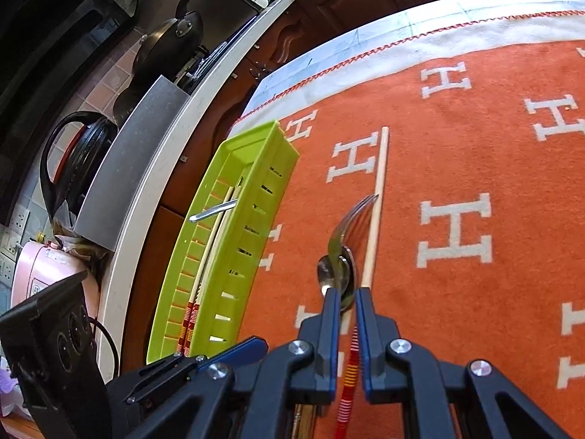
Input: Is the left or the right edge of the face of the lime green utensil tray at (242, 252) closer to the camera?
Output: Left.
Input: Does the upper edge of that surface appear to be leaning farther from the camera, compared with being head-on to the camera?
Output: No.
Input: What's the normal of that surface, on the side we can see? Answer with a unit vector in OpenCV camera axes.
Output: x=0.76, y=0.08, z=-0.65
